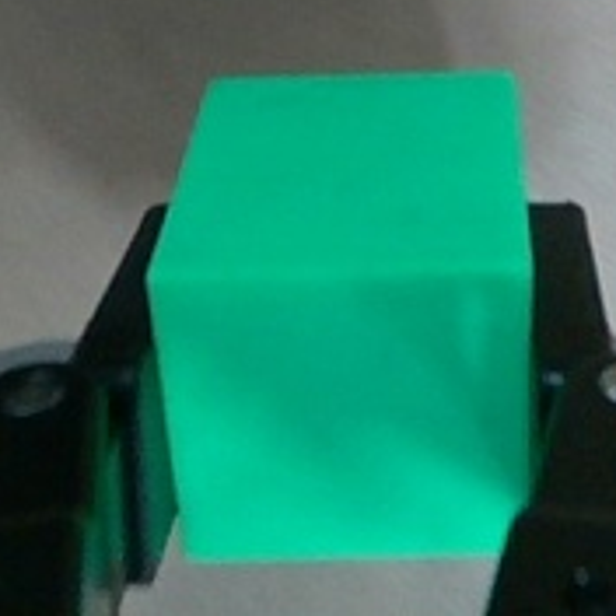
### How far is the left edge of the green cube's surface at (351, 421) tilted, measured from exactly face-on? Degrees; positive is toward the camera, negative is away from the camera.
-4

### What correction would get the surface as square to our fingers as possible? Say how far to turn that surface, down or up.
Turn it 5 degrees up.

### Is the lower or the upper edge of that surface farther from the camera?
Lower.

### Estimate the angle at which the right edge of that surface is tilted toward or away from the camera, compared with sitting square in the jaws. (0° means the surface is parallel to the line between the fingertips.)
0 degrees.

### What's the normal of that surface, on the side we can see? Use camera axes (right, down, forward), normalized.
(-0.09, 0.54, -0.84)

